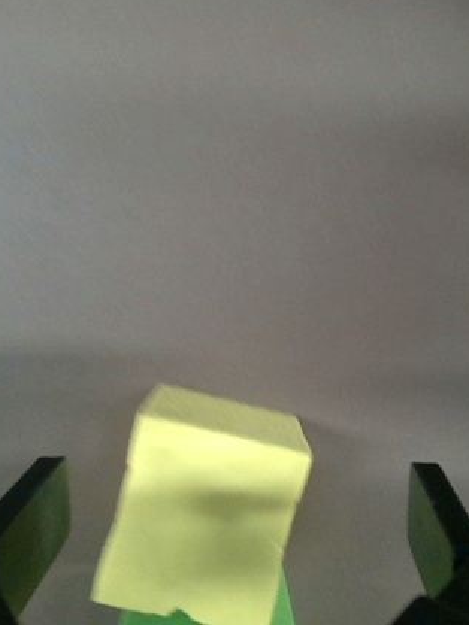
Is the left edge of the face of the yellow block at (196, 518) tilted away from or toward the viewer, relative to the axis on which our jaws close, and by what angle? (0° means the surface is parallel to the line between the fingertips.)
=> 4 degrees toward
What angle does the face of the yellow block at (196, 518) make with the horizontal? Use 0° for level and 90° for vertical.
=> 1 degree
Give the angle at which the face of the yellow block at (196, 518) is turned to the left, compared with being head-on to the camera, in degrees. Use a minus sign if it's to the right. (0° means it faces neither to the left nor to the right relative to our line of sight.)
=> 4
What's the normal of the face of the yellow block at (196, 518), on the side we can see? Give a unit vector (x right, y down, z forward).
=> (-0.01, 0.07, -1.00)
